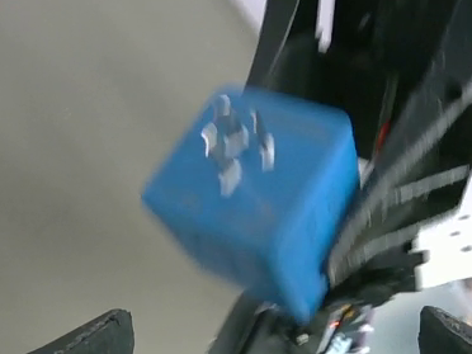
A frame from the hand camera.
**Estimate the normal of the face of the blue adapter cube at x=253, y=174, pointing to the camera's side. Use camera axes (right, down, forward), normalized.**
x=-0.30, y=-0.59, z=-0.75

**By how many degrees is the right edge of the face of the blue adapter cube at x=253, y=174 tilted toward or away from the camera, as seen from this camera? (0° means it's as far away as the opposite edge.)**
20° toward the camera.

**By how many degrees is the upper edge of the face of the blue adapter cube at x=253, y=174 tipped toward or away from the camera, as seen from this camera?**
38° away from the camera.

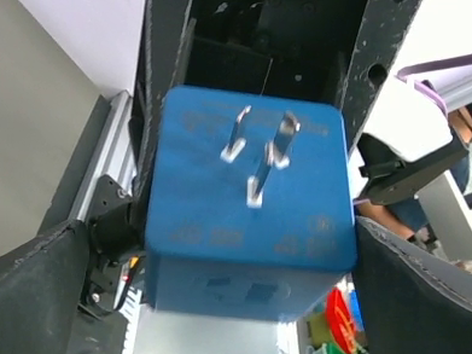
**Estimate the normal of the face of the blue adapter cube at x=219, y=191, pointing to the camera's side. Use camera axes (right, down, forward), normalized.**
x=0.17, y=-0.51, z=-0.84

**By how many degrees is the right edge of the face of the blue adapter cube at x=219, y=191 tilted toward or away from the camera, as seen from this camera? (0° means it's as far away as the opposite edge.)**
9° away from the camera.

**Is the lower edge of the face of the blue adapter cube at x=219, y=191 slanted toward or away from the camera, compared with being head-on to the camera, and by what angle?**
29° toward the camera.

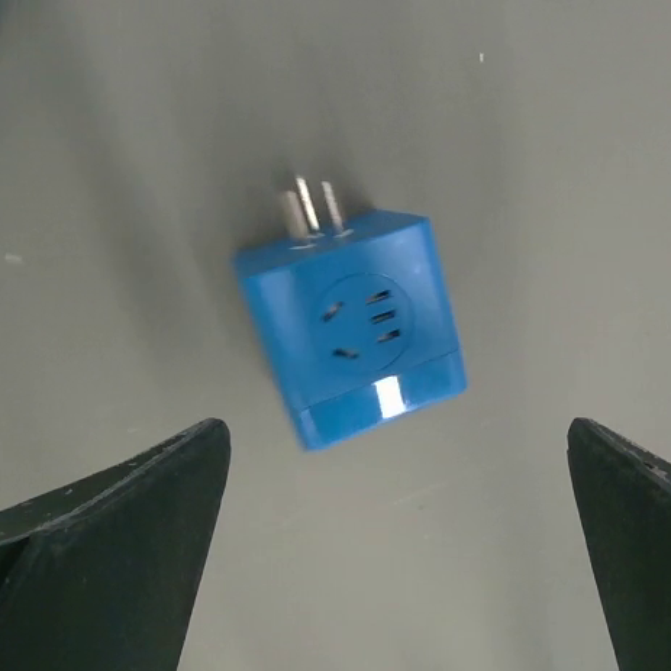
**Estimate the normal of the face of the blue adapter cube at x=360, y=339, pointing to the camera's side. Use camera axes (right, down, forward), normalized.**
x=0.18, y=0.22, z=-0.96

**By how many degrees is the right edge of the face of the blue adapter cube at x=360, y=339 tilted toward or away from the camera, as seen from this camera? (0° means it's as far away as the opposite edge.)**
13° away from the camera.

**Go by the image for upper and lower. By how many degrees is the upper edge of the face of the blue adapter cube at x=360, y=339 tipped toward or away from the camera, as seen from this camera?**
14° toward the camera.

